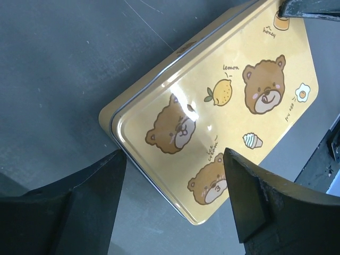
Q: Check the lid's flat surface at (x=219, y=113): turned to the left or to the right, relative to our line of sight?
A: right
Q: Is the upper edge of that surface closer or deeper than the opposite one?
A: closer
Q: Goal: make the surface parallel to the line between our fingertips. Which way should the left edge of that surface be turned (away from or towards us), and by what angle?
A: turn it away from us by 29 deg
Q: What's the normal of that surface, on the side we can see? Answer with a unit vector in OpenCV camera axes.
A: (0.46, 0.18, -0.87)
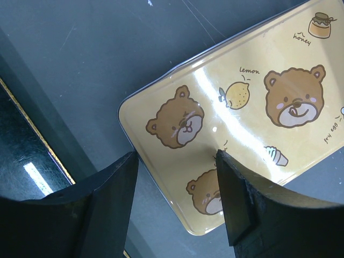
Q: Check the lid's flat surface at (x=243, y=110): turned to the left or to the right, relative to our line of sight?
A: right
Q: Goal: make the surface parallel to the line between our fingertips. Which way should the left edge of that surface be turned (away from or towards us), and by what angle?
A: turn it away from us by 13 deg
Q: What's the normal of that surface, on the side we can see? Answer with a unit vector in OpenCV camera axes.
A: (0.20, 0.11, -0.97)
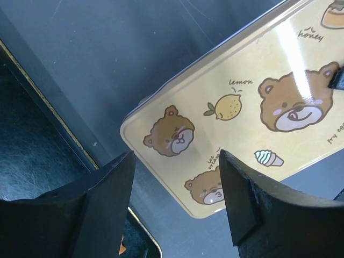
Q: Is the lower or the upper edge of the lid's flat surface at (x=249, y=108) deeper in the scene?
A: lower
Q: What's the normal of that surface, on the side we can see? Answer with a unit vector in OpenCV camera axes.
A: (-0.01, 0.43, -0.90)
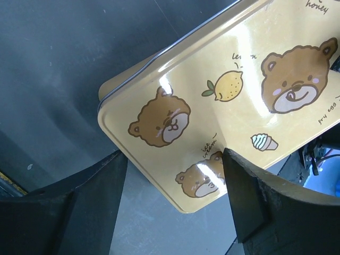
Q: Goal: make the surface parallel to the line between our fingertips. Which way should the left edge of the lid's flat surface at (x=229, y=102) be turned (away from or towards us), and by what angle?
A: turn it away from us by 12 deg
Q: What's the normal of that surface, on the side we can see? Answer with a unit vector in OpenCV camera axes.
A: (0.19, 0.43, -0.89)
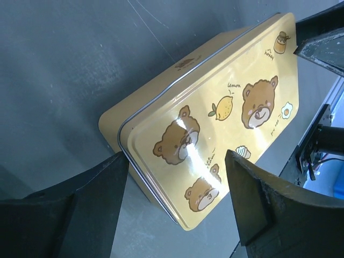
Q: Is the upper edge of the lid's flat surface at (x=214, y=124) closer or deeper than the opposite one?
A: closer
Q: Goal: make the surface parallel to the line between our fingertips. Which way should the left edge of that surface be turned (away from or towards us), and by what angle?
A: turn it away from us by 36 deg
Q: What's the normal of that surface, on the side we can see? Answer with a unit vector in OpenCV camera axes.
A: (0.55, 0.23, -0.80)
